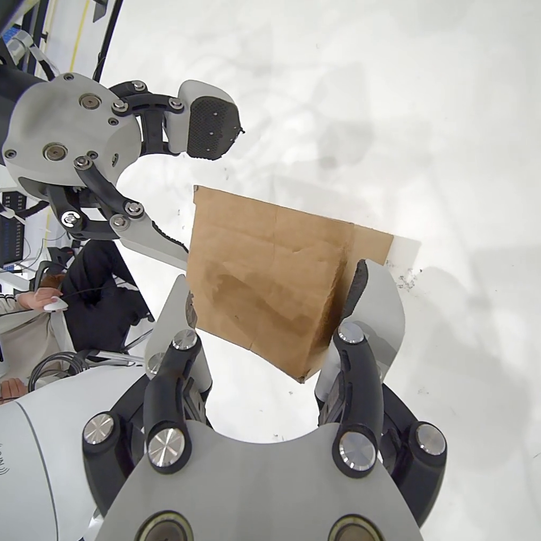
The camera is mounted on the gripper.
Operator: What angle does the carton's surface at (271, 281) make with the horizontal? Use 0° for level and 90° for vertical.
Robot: 14 degrees
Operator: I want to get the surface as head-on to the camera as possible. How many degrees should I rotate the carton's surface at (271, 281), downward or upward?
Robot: turn it 10 degrees upward
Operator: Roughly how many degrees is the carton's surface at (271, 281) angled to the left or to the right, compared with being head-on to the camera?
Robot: 25 degrees to the left
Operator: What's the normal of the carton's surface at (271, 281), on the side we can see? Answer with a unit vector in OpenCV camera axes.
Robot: (-0.43, 0.11, -0.90)
